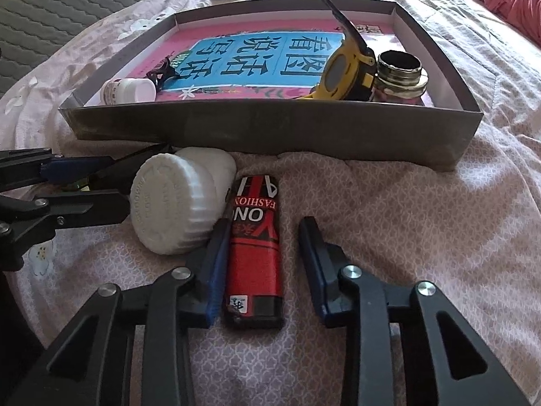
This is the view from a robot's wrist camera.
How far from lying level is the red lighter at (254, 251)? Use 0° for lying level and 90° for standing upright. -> 3 deg
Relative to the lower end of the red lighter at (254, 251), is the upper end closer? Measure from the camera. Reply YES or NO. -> NO
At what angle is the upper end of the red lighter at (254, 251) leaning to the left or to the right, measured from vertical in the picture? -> 2 deg to the right
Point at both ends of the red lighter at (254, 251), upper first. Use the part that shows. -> (258, 174) and (252, 327)
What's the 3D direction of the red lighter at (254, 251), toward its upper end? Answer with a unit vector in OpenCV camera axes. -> (0.01, -0.84, 0.55)
